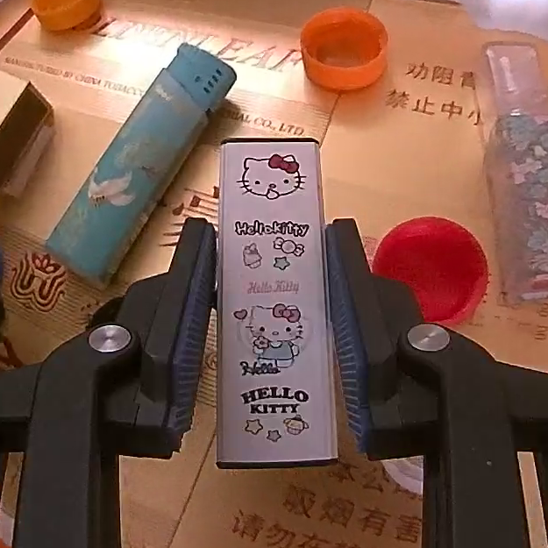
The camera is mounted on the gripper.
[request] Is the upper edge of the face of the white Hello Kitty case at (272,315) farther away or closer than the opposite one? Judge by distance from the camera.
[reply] Farther away
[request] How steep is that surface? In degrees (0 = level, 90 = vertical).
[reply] 5 deg
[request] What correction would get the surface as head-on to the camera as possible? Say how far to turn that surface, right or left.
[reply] Turn it right by 5 deg
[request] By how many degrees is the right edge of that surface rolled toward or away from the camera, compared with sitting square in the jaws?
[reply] Toward the camera by 4 deg
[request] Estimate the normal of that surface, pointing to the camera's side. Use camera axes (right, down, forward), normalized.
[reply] (-0.07, -0.25, -0.96)
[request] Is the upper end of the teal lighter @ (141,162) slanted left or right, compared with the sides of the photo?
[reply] Right
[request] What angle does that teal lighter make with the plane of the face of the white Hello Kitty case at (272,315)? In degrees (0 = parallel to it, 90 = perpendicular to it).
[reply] 2 deg
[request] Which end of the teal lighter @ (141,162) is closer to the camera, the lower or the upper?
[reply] The lower end
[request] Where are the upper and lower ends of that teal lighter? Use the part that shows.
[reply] (214,54) and (71,271)
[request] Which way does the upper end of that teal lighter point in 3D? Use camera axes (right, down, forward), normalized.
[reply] (0.46, -0.87, 0.16)
